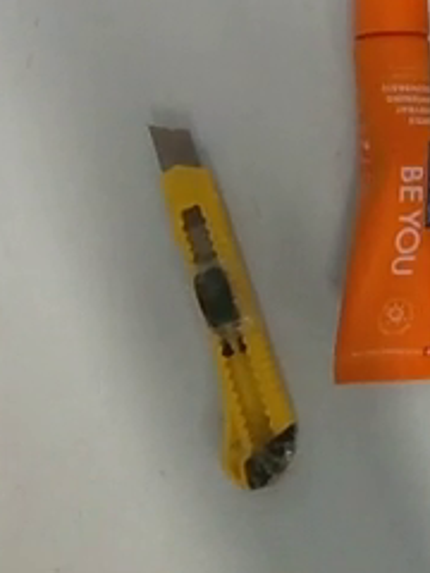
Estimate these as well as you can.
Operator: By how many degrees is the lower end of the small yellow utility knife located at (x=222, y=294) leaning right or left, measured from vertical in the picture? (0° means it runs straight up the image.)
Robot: 18° right
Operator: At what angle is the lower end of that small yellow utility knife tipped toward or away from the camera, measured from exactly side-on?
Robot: 8° toward
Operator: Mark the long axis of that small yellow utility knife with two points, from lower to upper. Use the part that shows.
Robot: (x=281, y=480) and (x=168, y=122)
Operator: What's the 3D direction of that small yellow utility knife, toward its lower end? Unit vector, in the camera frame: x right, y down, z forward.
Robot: [0.30, 0.94, -0.14]
